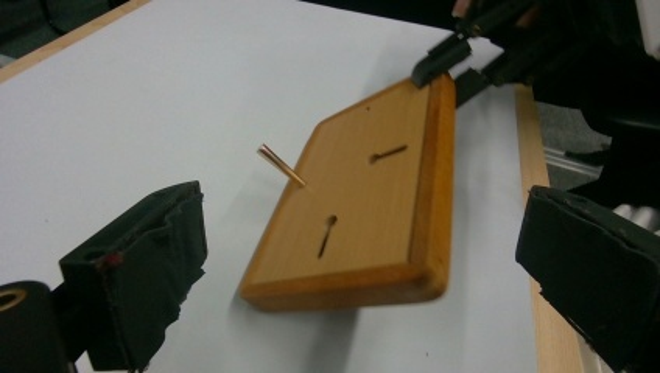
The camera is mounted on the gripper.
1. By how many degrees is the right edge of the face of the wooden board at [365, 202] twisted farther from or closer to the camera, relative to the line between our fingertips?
34 deg closer
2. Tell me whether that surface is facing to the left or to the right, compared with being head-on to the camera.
left
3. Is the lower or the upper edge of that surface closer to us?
lower
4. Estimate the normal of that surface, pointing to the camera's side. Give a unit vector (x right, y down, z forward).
(-0.56, -0.65, -0.51)
